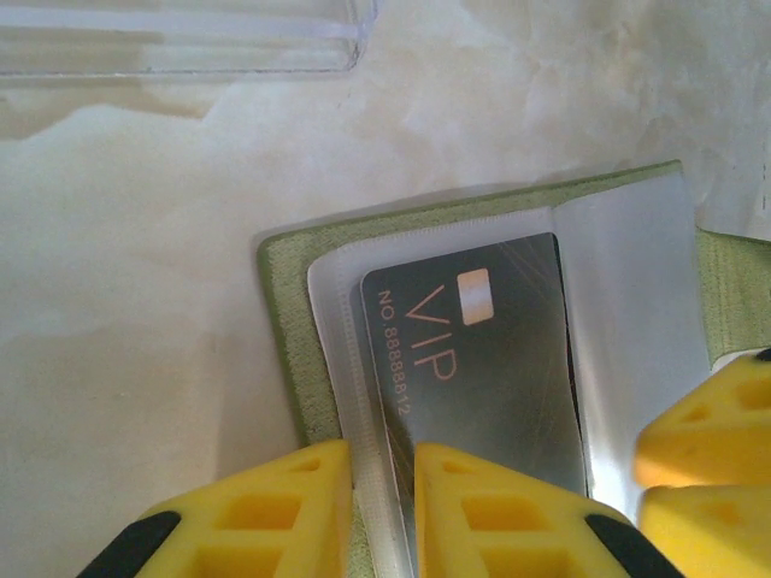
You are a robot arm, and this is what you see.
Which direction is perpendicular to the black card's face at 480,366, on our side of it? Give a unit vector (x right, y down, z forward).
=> [0.50, 0.00, -0.86]
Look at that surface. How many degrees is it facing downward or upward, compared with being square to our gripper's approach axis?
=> 25 deg upward
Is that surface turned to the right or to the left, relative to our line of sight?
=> To the right
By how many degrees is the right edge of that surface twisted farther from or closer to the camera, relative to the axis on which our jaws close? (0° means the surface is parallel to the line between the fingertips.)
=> 30 deg farther from the camera
